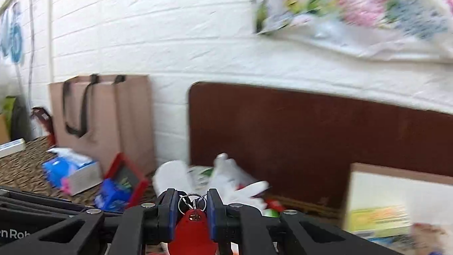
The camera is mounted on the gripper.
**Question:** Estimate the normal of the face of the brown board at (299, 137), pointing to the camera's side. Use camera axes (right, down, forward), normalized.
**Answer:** [-0.44, 0.23, -0.87]

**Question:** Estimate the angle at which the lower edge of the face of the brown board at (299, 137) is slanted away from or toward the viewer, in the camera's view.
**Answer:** Away by 16 degrees.

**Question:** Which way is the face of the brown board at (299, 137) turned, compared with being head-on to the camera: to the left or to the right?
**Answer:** Left.

